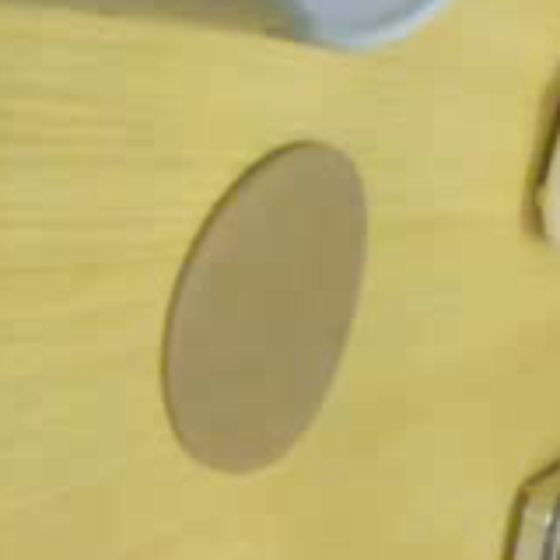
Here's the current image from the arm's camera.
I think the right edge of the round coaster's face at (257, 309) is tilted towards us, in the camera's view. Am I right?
no
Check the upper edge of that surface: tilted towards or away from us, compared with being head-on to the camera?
towards us
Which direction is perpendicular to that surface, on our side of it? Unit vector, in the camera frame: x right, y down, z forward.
x=0.82, y=0.24, z=-0.52
